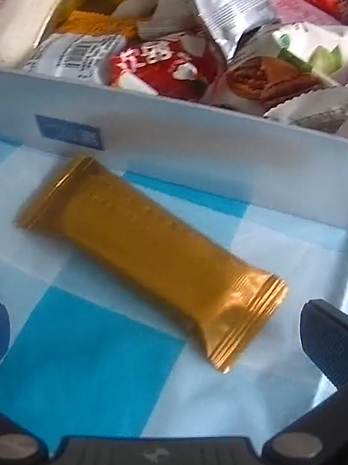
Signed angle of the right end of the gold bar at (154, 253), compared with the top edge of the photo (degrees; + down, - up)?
36
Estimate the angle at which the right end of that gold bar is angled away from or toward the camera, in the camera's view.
22° toward.
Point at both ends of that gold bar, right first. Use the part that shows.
(263, 330) and (45, 174)
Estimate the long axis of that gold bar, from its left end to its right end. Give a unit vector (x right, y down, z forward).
[0.78, 0.53, -0.34]
